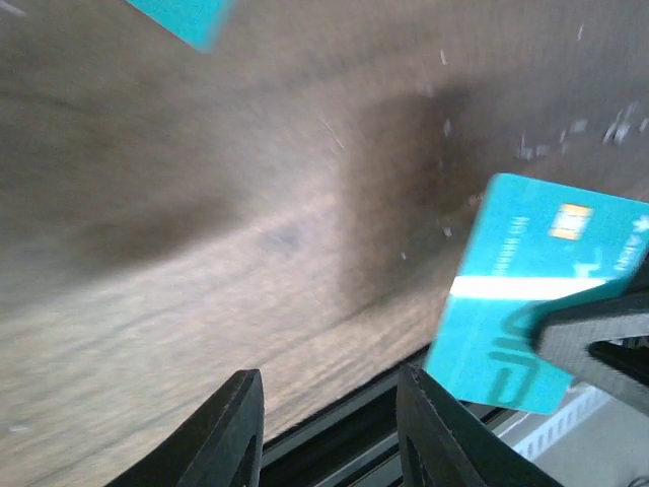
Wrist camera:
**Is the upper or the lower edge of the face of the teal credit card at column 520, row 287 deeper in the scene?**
Lower

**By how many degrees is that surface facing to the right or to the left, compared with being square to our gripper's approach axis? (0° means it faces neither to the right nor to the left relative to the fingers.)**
2 degrees left

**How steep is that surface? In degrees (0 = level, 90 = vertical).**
30 degrees

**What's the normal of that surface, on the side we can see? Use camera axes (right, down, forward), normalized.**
[-0.05, 0.37, -0.93]

